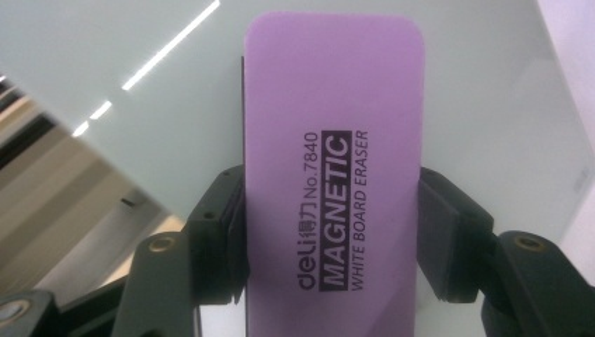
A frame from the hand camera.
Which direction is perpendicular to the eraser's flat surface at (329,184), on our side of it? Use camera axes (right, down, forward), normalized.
[0.05, 0.08, -1.00]
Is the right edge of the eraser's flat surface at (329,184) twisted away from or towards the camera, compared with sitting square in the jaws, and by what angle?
away by 3 degrees
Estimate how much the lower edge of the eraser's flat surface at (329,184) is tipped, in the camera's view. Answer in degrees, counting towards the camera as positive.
-7
